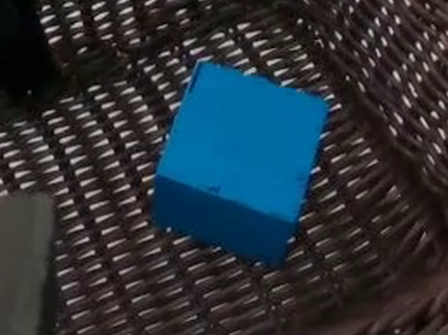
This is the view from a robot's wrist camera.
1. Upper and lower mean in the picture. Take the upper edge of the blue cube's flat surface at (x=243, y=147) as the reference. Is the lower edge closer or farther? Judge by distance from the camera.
closer
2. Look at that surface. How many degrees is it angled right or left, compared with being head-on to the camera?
right by 10°
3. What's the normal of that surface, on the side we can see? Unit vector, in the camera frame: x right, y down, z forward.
(0.13, -0.50, -0.85)
